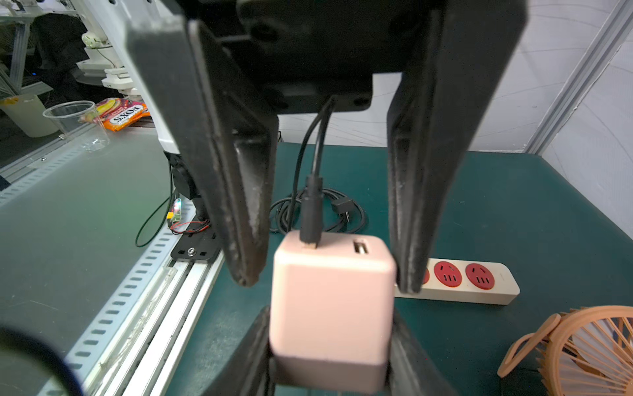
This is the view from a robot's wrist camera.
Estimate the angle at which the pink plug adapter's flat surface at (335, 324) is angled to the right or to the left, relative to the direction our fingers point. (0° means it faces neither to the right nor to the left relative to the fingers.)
to the right by 1°

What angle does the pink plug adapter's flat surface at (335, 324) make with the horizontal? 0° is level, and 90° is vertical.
55°

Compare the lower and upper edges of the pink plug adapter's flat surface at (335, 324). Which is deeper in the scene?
the lower edge

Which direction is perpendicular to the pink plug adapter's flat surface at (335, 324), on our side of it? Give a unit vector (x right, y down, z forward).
x=-0.02, y=0.11, z=-0.99

